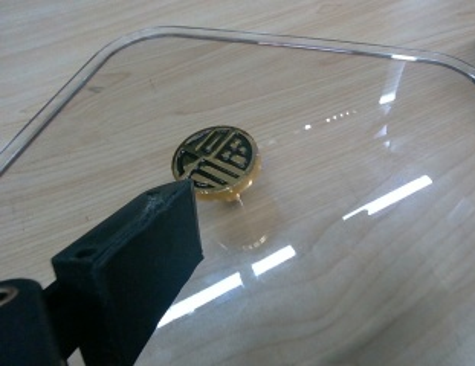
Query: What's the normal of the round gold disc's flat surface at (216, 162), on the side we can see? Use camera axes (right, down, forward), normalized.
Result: (-0.23, -0.53, -0.82)
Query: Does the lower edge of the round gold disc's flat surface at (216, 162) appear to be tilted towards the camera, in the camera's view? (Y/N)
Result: Y
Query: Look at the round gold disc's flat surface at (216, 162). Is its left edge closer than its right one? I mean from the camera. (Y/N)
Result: N
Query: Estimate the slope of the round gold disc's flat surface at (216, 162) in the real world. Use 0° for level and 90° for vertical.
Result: 2°
